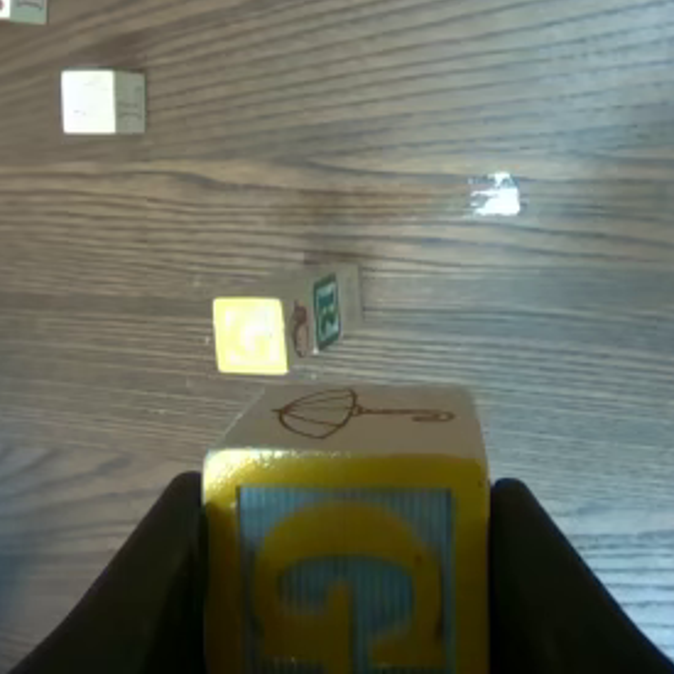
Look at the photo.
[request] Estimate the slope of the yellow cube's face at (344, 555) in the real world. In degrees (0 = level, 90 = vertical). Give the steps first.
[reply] Normal (right, down, forward): [-0.16, 0.11, -0.98]
Up: [-0.35, 0.24, -0.91]
Result: 14°
